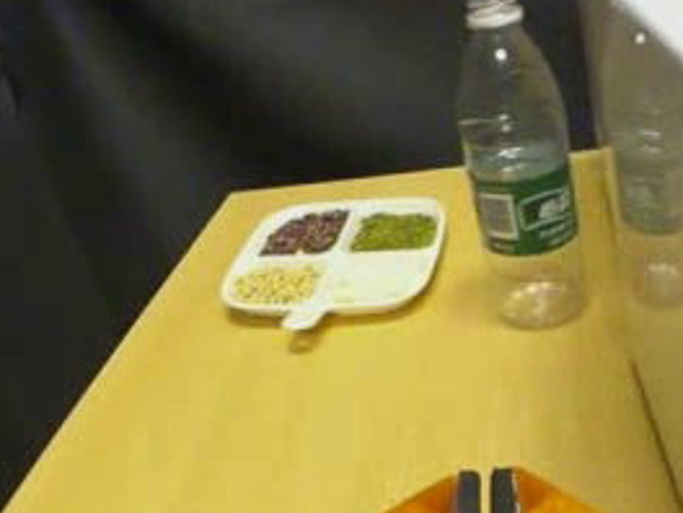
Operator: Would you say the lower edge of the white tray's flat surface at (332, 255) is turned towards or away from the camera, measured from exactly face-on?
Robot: towards
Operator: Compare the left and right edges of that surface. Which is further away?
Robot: left
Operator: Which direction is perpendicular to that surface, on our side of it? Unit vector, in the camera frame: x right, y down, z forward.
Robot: x=-0.20, y=-0.82, z=-0.54
